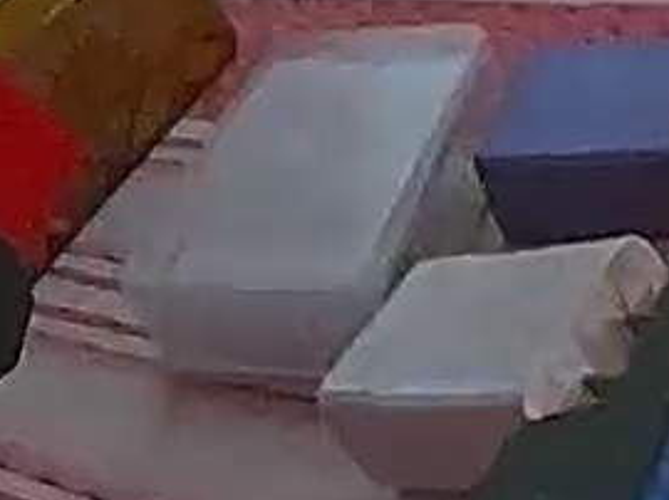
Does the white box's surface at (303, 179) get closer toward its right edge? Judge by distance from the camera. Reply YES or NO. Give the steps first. Normal (right, down, forward): x=-0.38, y=-0.72, z=-0.58
Result: YES
